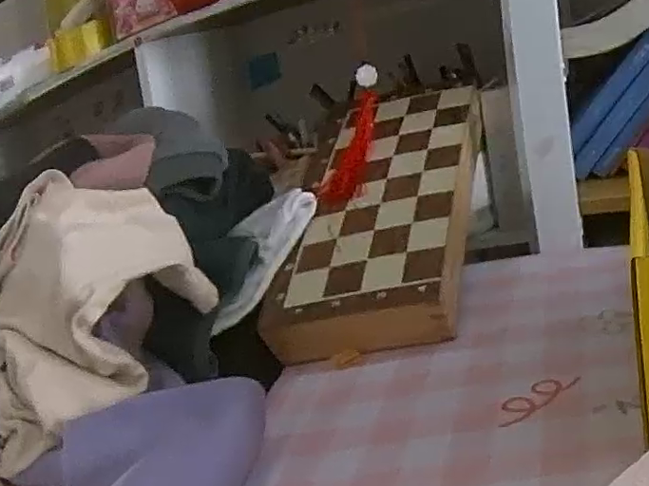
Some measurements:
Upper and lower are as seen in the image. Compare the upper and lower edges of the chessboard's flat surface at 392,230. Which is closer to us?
the lower edge
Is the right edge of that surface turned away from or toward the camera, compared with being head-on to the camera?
toward the camera
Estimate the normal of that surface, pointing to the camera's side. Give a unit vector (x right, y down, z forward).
[-0.38, -0.70, -0.61]
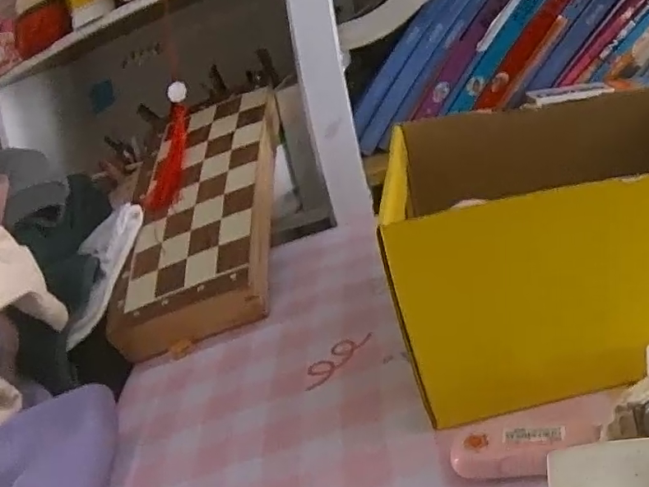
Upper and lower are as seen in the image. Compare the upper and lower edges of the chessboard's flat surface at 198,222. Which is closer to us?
the lower edge
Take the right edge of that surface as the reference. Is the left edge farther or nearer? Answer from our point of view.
farther
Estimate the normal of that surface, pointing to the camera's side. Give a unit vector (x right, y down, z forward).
[-0.30, -0.64, -0.71]
